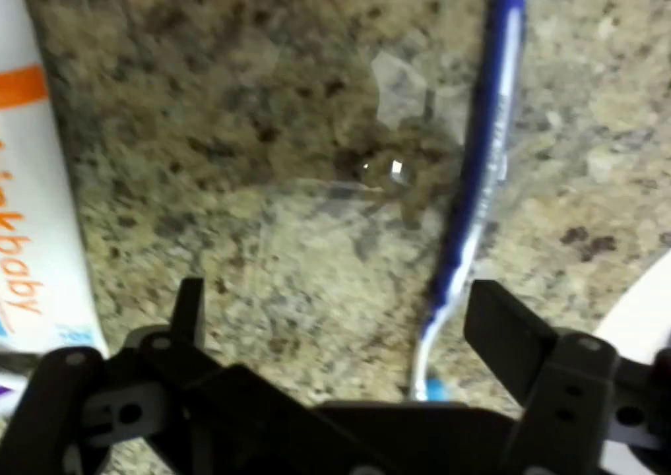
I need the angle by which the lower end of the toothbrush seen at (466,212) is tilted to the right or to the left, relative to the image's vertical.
left by 16 deg
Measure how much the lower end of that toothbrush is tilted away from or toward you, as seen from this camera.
away by 23 deg
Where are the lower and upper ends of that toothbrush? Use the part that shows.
(413,400) and (526,0)
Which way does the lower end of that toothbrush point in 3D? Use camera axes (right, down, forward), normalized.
(-0.13, 0.89, 0.43)
